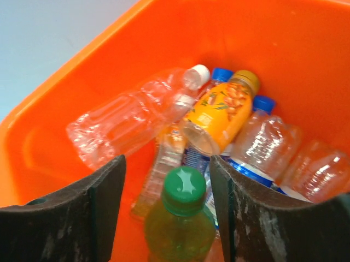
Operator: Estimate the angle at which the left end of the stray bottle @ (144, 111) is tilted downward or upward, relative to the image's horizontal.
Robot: 33° down.
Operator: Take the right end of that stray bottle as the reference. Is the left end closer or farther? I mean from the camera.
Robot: Closer.
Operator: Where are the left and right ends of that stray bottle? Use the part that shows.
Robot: (78, 154) and (208, 69)
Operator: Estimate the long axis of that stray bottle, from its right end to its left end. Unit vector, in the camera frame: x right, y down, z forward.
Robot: x=-0.68, y=0.54, z=-0.49
